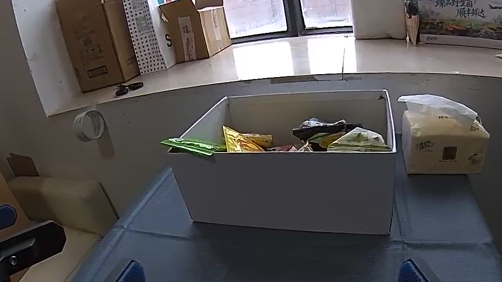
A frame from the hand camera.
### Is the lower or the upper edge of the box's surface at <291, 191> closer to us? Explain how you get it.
Normal (right, down, forward): [-0.32, 0.47, -0.82]
Result: upper

